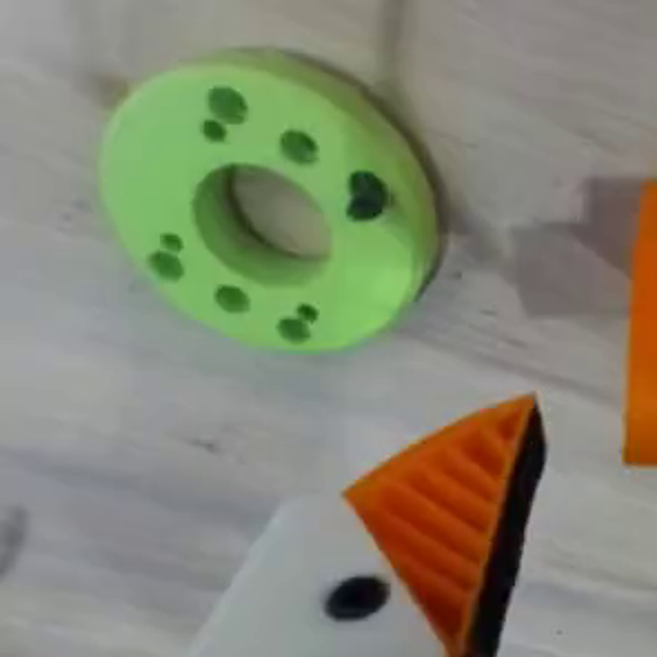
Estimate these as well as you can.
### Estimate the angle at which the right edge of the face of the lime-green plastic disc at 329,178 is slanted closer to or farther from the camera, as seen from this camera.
Closer by 23 degrees.

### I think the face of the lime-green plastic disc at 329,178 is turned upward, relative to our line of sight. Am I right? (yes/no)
No.

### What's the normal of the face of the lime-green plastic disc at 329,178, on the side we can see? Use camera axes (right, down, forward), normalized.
(-0.35, 0.51, -0.79)

